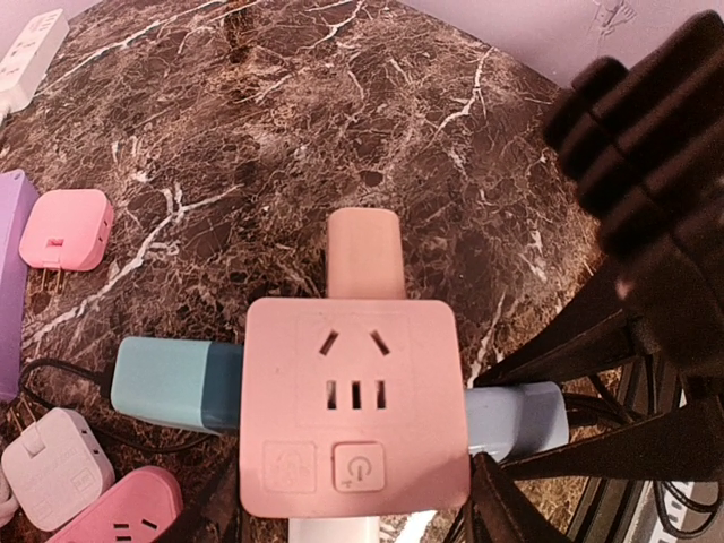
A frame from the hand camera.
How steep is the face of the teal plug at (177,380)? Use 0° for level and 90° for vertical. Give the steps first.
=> Normal (right, down, forward): (0.08, -0.45, -0.89)
Up: (0.17, -0.42, -0.89)
Result: 6 deg
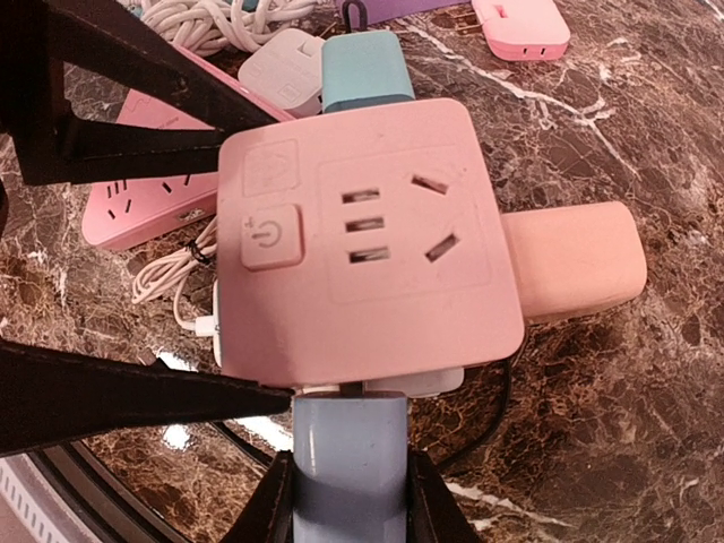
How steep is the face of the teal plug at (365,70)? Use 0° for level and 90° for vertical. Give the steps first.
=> Normal (right, down, forward): (-0.07, -0.29, -0.95)
Up: (-0.14, -0.21, -0.97)
Result: 6 deg
